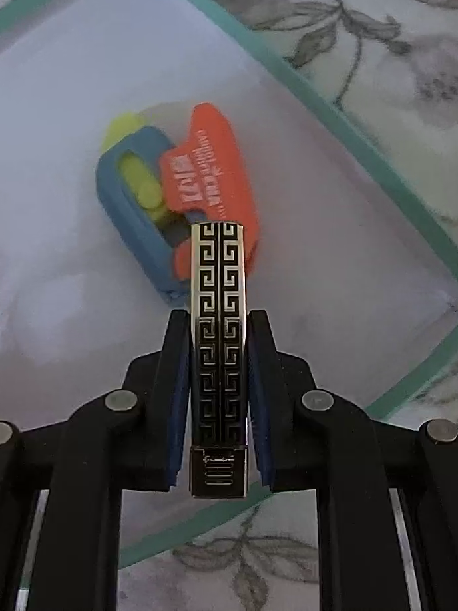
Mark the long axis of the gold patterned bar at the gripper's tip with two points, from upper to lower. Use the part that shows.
(218, 221) and (217, 498)
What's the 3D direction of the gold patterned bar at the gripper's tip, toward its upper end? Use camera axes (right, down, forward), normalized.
(-0.01, -0.99, 0.12)
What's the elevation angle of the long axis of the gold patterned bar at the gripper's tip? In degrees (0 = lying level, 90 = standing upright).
2°
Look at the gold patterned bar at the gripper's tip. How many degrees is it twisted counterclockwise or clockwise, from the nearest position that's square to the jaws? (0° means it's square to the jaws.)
0°
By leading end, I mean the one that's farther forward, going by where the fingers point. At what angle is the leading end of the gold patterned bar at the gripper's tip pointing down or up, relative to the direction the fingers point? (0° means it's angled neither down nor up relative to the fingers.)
56° up
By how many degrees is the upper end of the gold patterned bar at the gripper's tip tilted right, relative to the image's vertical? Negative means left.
0
